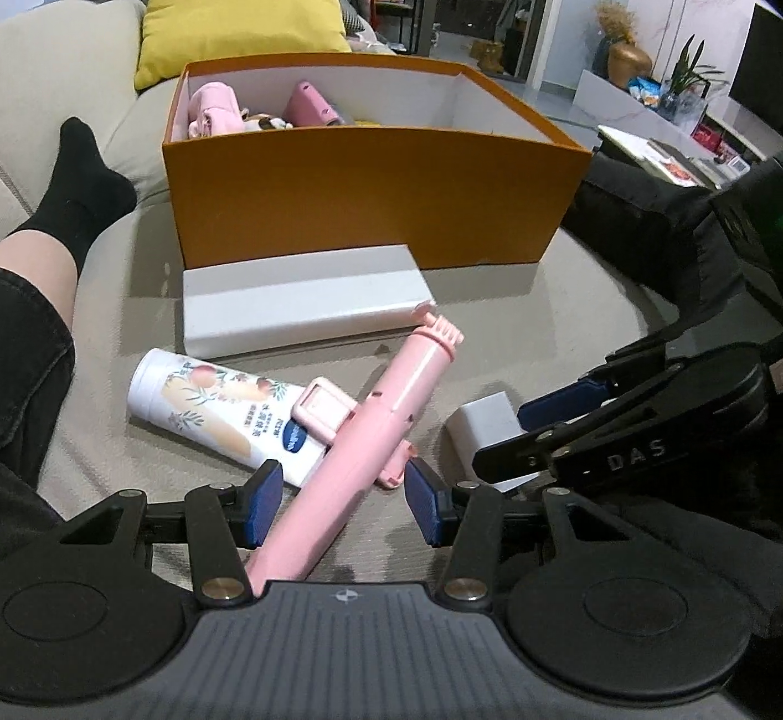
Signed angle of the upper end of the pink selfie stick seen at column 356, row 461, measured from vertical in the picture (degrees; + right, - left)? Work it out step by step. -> Ends: upper column 449, row 319; lower column 258, row 598
Result: 34
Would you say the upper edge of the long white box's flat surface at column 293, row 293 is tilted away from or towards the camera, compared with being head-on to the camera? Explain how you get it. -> Normal (right, down, forward): x=0.20, y=-0.52, z=-0.83
Result: away from the camera
